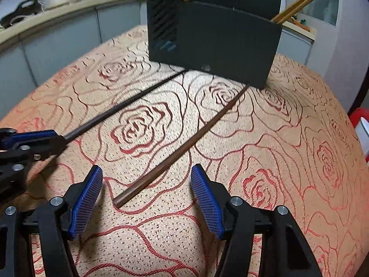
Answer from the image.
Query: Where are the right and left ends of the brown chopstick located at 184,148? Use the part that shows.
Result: 248,85 and 114,204
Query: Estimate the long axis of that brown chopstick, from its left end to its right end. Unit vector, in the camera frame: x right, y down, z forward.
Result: (0.63, -0.53, 0.57)
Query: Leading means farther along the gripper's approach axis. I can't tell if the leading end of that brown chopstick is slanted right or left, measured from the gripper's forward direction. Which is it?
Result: Right.
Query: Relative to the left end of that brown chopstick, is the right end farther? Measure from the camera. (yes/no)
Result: Yes.
